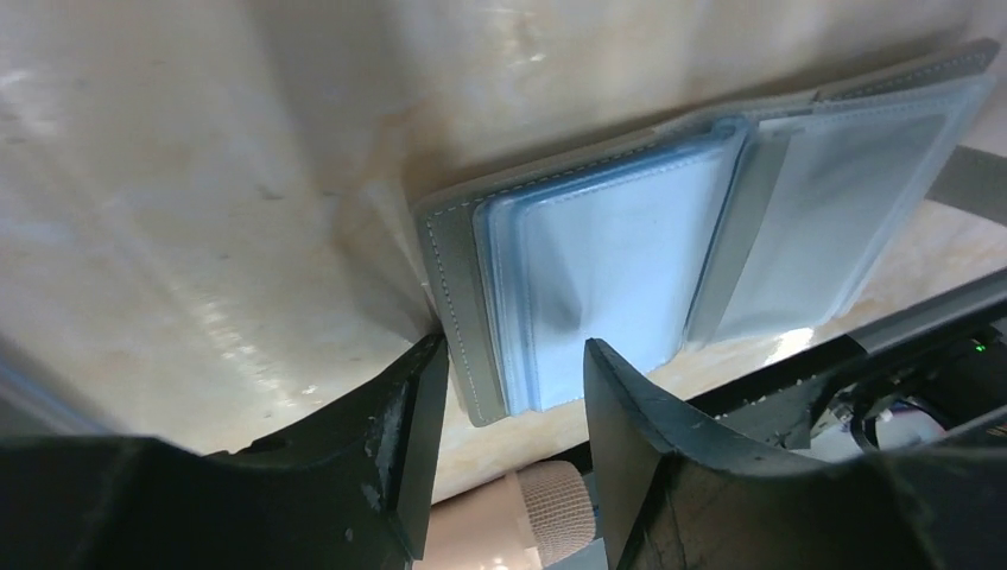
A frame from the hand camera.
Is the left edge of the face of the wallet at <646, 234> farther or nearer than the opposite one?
nearer
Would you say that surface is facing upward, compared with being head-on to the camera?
no
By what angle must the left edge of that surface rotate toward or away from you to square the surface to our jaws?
turn it 16 degrees away from me
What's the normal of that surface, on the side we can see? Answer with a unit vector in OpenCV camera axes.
x=0.26, y=0.68, z=-0.69
